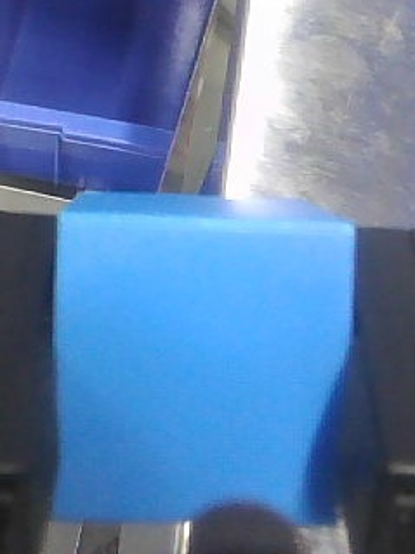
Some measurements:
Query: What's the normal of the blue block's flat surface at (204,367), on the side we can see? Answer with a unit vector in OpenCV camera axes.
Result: [0.12, 0.27, -0.95]
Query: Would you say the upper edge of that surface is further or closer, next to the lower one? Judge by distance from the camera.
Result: closer
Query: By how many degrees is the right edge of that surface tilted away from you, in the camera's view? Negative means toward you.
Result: 7
